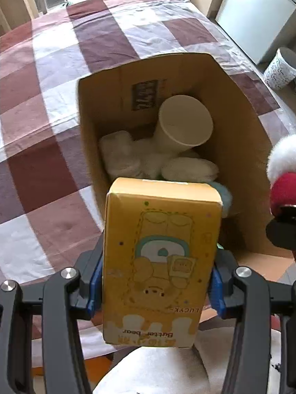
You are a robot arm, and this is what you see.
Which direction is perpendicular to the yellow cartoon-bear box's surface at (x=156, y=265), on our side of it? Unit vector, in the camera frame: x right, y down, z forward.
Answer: x=-0.01, y=0.10, z=-1.00
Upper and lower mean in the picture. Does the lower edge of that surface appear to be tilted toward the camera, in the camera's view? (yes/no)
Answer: No
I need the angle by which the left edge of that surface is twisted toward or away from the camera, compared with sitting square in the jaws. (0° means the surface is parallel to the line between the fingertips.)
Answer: 1° toward
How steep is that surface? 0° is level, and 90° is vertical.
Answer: 13°
